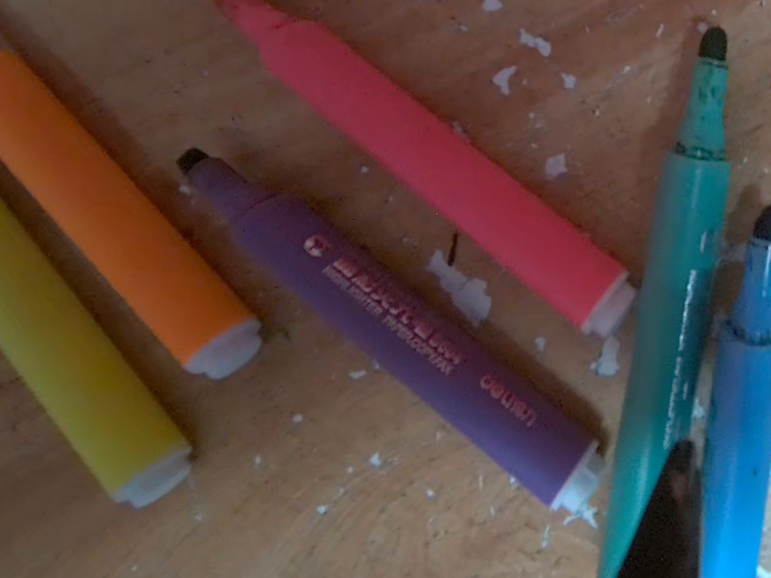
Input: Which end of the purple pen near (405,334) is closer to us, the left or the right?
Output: The right end
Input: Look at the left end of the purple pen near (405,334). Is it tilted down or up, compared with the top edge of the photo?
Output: Up
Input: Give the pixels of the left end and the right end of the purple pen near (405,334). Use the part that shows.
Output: (184,153) and (595,489)
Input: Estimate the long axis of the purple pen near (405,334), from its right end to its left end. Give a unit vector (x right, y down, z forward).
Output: x=-0.70, y=-0.61, z=0.37
